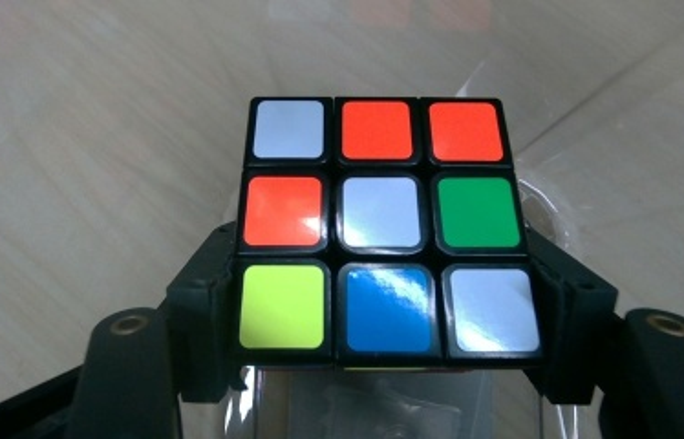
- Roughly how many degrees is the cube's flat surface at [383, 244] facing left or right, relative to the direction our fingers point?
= Left by 1 deg
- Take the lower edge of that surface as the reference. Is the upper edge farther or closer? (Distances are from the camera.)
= Farther
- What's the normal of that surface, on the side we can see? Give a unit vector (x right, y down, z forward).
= [0.02, -0.35, -0.94]
